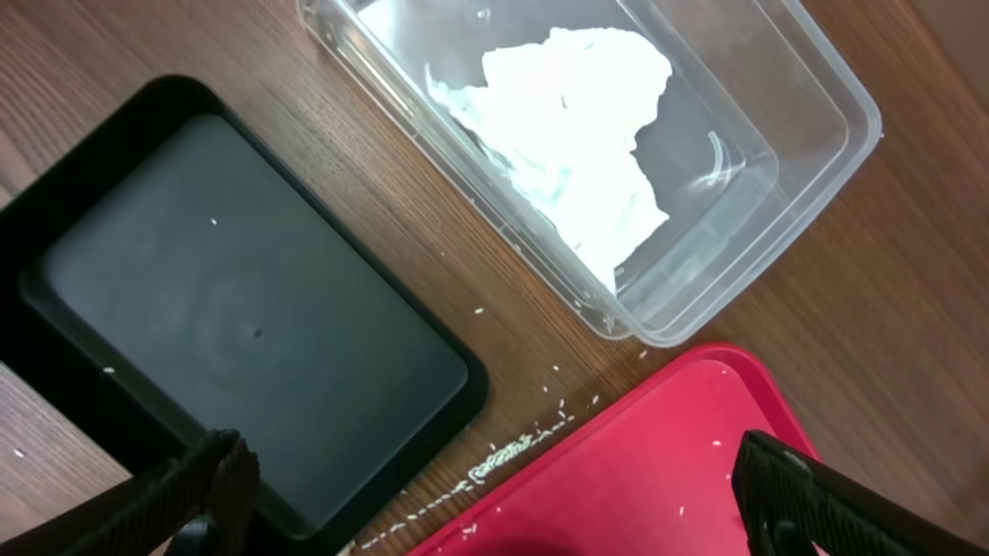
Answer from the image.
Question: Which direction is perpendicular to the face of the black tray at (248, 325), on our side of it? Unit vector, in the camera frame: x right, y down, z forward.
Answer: (0.13, 0.03, -0.99)

